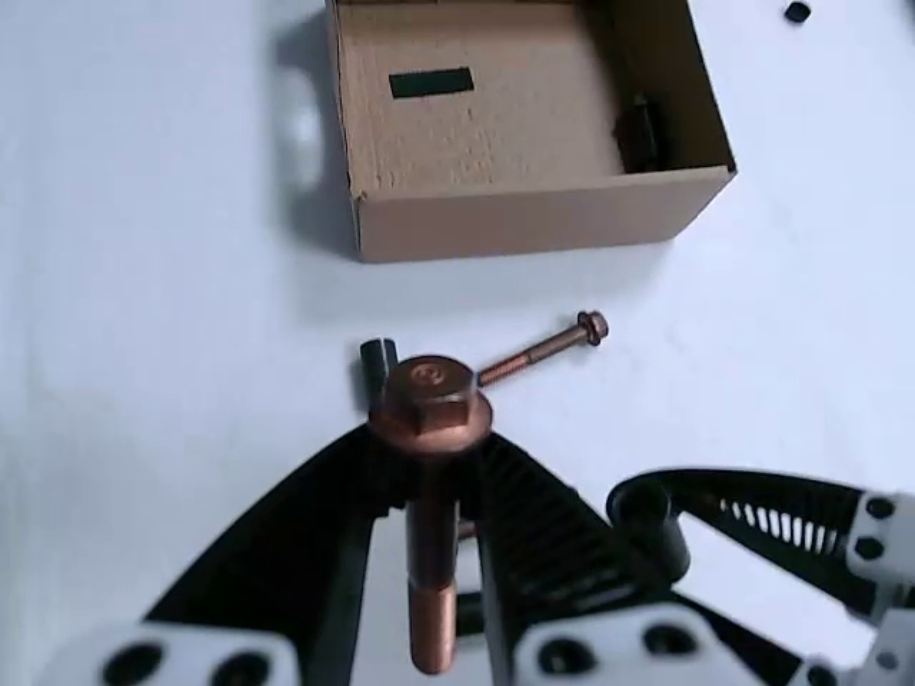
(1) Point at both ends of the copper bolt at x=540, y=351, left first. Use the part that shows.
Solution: x=476, y=381 and x=606, y=320
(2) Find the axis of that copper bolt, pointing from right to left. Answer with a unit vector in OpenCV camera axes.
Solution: [-0.89, 0.40, -0.22]
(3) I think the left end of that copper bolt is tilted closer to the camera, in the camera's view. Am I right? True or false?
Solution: true
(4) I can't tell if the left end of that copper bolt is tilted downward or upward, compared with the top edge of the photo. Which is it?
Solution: downward
